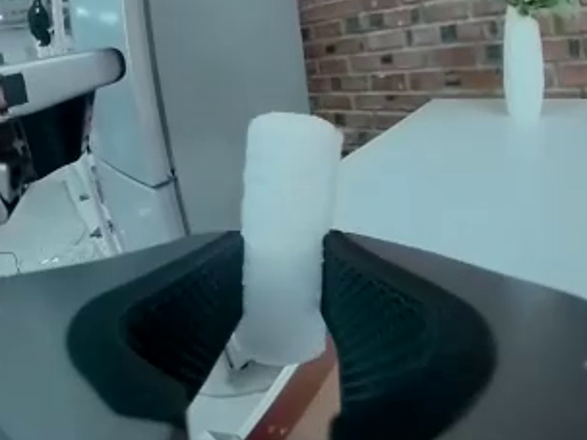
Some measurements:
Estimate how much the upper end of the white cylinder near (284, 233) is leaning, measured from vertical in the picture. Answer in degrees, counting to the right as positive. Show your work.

Ends: upper (293, 114); lower (273, 364)
Result: 4

